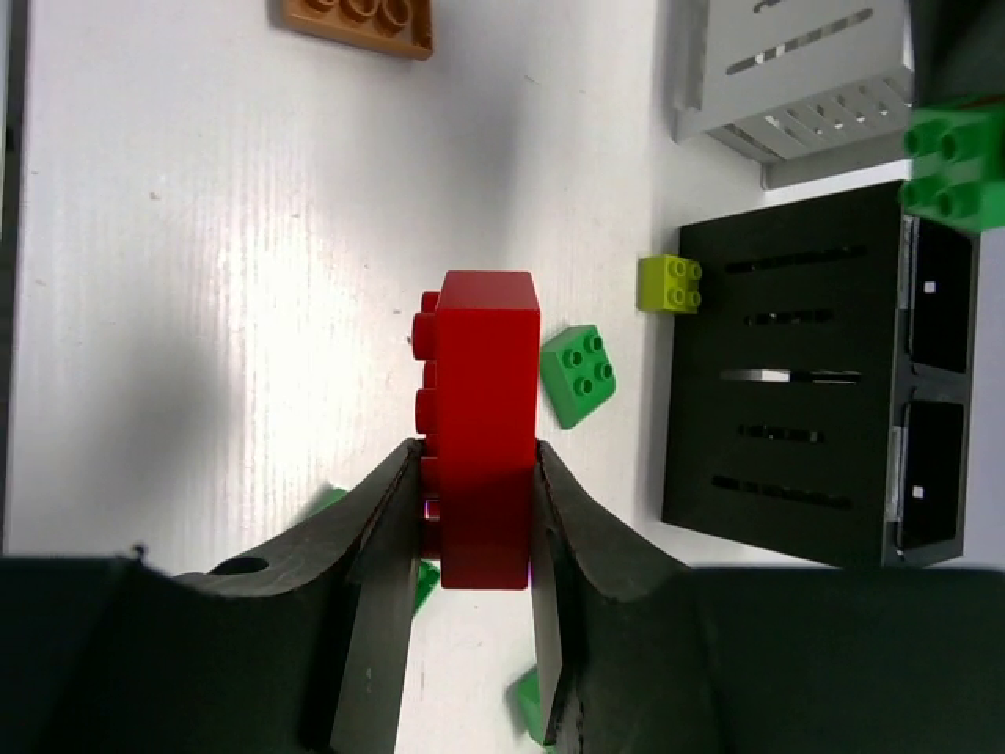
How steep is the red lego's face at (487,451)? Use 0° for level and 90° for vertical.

40°

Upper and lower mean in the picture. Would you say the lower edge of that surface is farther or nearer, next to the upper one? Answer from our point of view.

farther

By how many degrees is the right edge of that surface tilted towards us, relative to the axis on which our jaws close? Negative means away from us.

-2

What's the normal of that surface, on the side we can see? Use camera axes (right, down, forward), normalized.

[0.03, 0.36, -0.93]

